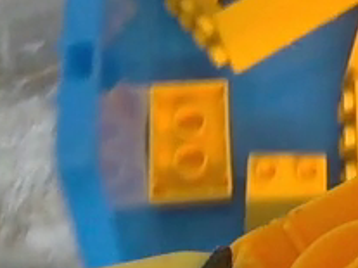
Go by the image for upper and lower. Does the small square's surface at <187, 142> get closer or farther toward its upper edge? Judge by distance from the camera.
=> Farther
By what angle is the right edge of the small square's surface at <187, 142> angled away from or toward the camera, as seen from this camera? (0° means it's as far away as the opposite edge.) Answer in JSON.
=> {"direction": "toward", "degrees": 6}
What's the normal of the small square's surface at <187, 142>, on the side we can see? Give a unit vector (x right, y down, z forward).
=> (-0.10, -0.25, -0.96)
